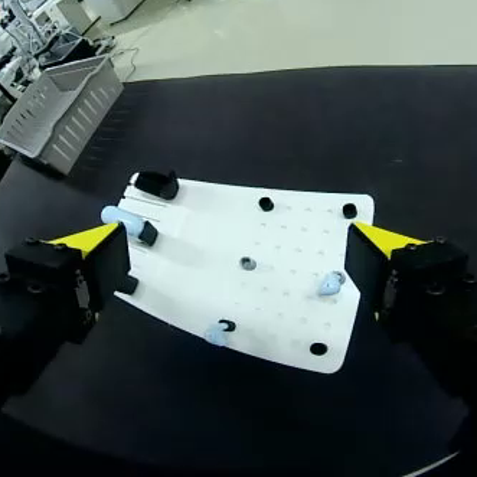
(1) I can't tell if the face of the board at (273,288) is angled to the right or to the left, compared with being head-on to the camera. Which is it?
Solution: left
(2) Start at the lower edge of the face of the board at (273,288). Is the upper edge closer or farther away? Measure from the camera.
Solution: farther away
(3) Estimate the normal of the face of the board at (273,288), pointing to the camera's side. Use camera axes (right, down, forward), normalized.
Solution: x=-0.38, y=-0.34, z=-0.86
